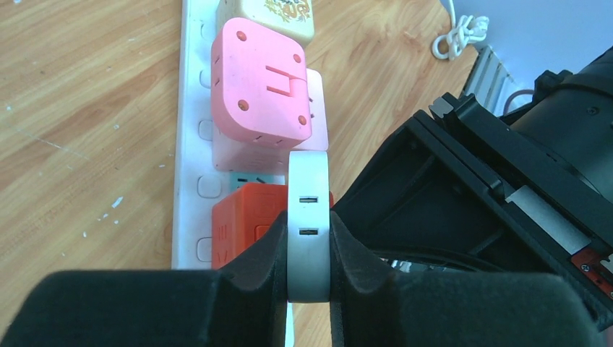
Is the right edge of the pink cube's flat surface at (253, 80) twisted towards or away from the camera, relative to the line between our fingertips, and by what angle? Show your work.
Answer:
Normal (right, down, forward): (0.59, -0.25, -0.77)
Line between the fingertips: (1.00, 0.02, -0.03)
Result: 37° away.
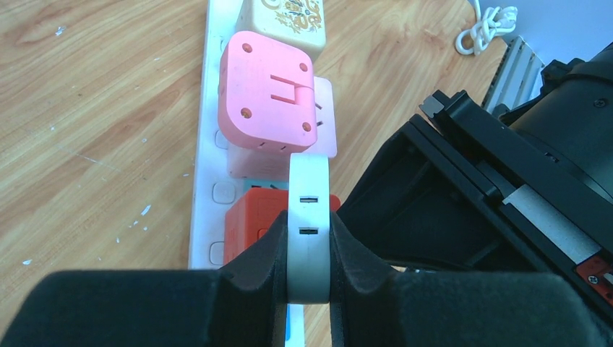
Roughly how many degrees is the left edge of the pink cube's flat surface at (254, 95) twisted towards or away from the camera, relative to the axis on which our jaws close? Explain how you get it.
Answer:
Normal (right, down, forward): (0.49, -0.26, -0.83)
Line between the fingertips: (1.00, 0.02, -0.03)
Result: 31° towards.
